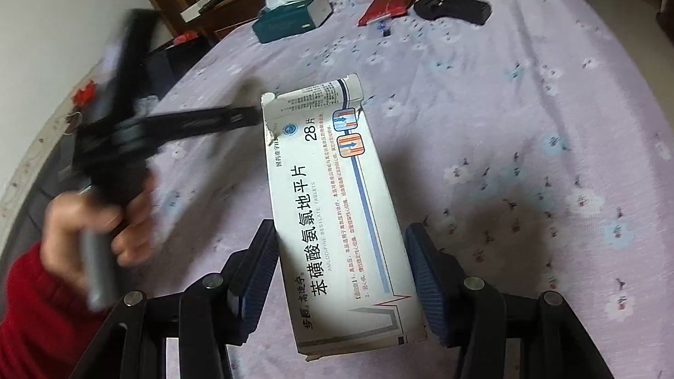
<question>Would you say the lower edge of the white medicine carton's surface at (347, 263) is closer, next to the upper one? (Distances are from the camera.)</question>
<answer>yep</answer>
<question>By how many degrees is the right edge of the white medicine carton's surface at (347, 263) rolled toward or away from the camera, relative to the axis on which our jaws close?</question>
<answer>4° toward the camera</answer>
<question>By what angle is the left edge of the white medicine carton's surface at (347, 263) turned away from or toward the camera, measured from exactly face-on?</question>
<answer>3° away from the camera</answer>
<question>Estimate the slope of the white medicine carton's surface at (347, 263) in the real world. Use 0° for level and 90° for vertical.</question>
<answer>21°</answer>
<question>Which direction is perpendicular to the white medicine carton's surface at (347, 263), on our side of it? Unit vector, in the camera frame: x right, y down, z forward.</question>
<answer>(-0.08, -0.40, -0.91)</answer>
